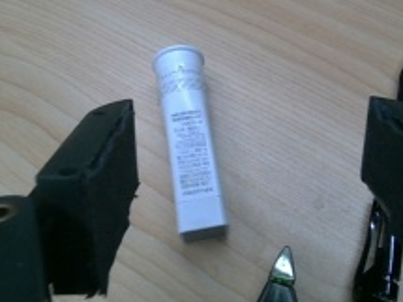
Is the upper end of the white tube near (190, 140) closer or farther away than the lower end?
Farther away
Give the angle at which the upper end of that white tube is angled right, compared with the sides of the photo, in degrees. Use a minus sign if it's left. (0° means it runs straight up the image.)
-7
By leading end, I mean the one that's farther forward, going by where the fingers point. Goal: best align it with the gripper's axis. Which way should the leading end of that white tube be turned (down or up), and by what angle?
Turn it down by 40°
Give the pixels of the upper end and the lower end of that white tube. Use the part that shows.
(179, 45) and (201, 238)
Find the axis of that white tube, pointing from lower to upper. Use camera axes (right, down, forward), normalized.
x=-0.12, y=-0.90, z=0.41
